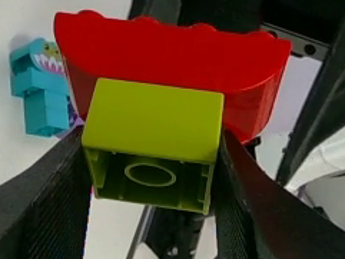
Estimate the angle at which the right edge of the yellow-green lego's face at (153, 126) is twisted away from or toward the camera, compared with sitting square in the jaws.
0 deg

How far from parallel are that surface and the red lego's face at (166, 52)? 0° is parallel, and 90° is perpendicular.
2 deg

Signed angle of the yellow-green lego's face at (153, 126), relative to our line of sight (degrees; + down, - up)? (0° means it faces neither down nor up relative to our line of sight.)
-25

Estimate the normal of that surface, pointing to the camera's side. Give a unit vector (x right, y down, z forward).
[0.00, -0.42, -0.91]

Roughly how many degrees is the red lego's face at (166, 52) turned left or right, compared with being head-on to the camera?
left by 1 deg

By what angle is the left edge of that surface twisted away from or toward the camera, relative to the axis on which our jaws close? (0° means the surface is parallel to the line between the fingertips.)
0 deg

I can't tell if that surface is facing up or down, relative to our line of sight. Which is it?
up

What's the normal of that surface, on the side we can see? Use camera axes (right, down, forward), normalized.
[0.00, -0.39, -0.92]

